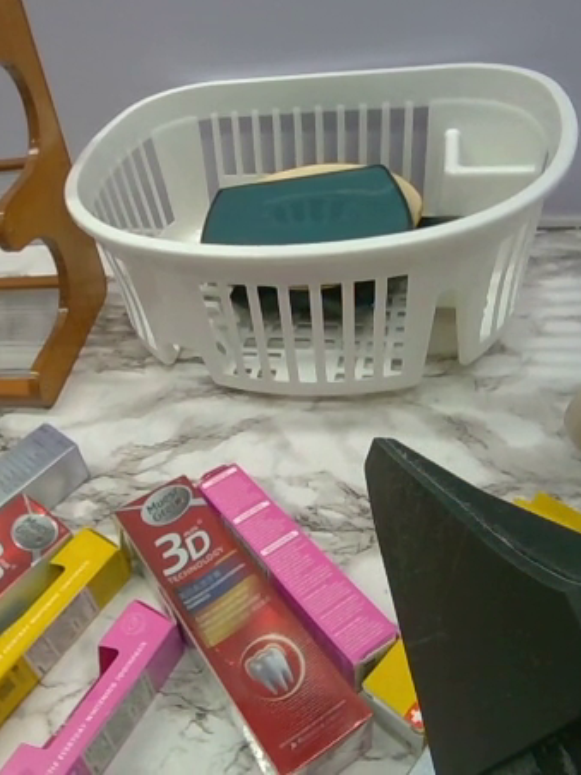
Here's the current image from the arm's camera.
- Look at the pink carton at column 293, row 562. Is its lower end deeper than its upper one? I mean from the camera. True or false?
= false
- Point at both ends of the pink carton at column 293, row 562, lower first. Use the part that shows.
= column 382, row 665 and column 213, row 469
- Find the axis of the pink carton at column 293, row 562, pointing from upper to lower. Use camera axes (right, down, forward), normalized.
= [0.59, 0.52, -0.61]
